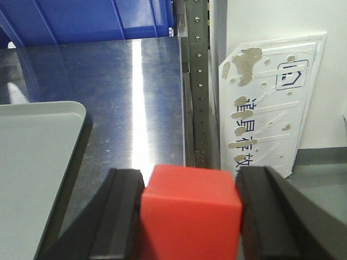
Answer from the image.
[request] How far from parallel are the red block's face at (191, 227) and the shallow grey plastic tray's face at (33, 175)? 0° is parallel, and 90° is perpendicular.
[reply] 60°
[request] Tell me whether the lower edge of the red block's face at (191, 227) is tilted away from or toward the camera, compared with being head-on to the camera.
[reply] away from the camera
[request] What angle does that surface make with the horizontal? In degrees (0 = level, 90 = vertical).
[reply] 62°
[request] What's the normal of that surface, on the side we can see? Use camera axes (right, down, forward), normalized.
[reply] (-0.03, 0.29, -0.96)
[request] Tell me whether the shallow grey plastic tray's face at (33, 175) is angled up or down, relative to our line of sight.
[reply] up
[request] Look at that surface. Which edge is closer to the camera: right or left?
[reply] the right edge
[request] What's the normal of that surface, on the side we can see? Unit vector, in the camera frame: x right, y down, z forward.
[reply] (-0.09, -0.68, -0.72)
